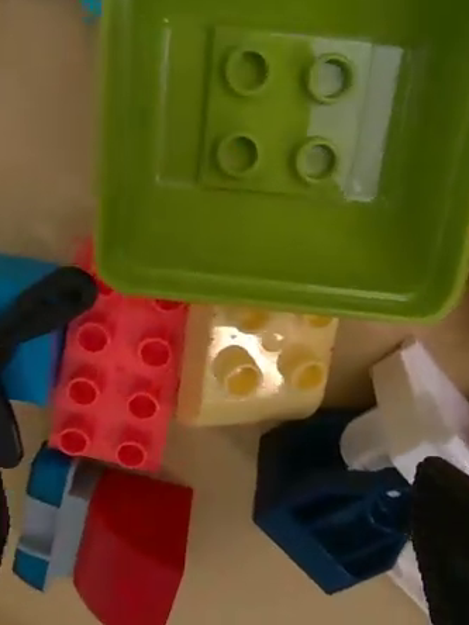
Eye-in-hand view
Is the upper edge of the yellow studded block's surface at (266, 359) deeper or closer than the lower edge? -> Closer
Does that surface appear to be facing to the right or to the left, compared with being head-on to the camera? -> To the right
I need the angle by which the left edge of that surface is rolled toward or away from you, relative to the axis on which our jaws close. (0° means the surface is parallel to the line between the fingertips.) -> Toward me by 7 degrees
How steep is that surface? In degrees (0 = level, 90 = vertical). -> 12 degrees
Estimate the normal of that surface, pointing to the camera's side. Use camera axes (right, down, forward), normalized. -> [0.17, 0.31, -0.93]
